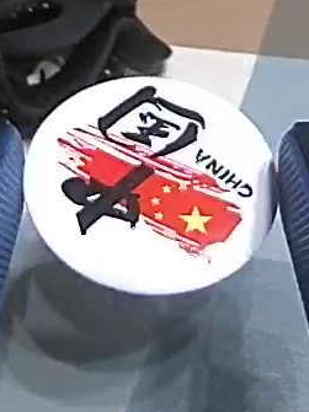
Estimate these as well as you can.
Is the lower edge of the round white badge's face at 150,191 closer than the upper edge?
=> Yes
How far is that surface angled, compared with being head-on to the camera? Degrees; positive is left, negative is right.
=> -2
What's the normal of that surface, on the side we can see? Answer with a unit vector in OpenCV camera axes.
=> [0.04, -0.41, -0.91]
